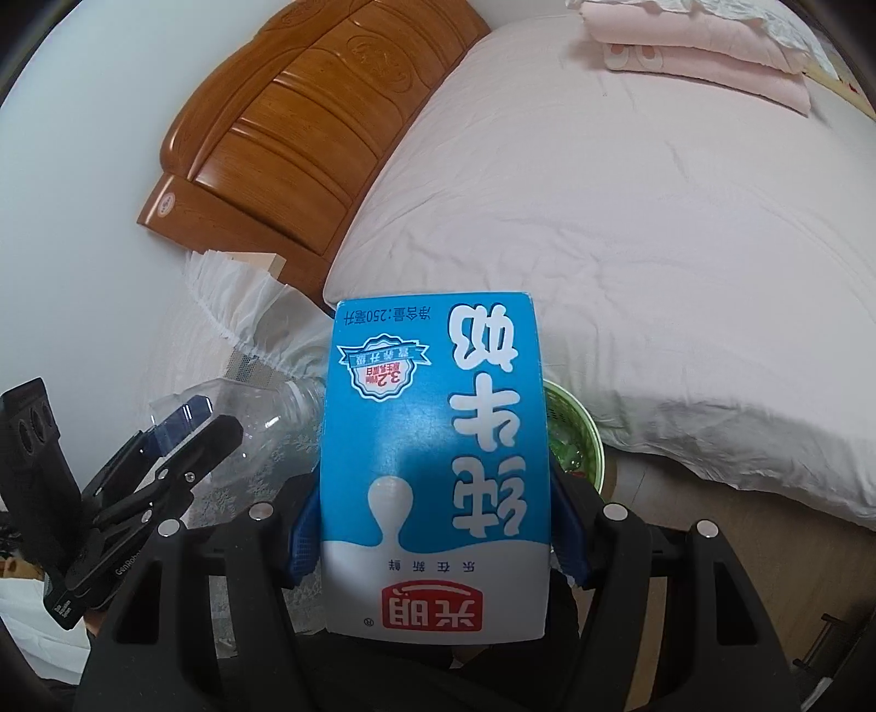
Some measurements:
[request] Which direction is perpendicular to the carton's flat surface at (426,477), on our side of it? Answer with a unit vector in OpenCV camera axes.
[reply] (-0.08, -0.36, -0.93)
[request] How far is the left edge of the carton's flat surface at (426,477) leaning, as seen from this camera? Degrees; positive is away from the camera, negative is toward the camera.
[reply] 7
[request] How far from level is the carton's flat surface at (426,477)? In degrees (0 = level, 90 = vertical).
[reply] 24 deg.
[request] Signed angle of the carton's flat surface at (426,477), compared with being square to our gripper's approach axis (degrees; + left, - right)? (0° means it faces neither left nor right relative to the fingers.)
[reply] 6
